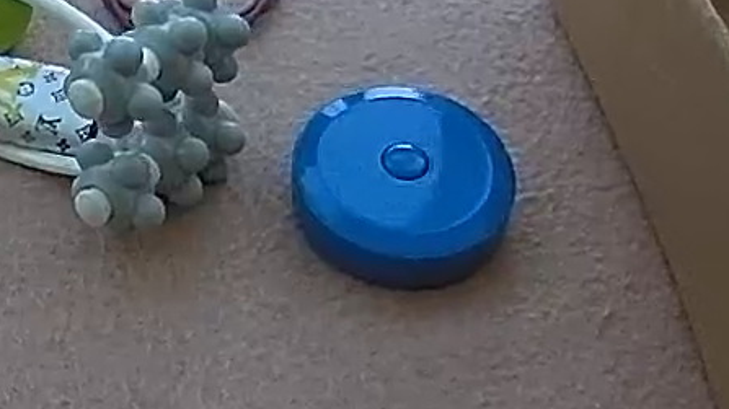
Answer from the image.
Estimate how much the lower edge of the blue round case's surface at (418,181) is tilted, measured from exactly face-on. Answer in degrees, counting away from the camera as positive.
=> -39
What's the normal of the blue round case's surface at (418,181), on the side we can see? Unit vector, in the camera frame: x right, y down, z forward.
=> x=0.06, y=-0.60, z=-0.80
